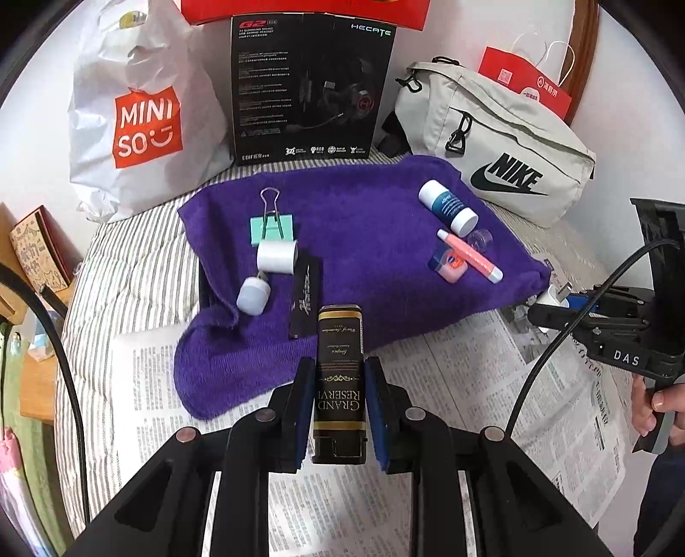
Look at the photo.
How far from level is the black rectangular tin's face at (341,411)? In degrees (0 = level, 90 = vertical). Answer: 12 degrees
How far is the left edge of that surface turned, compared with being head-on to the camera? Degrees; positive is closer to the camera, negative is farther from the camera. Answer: 0
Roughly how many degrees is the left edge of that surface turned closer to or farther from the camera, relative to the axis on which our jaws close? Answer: farther from the camera by 1 degree
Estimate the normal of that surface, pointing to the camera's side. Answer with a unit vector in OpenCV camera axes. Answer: (0.01, -0.48, -0.88)
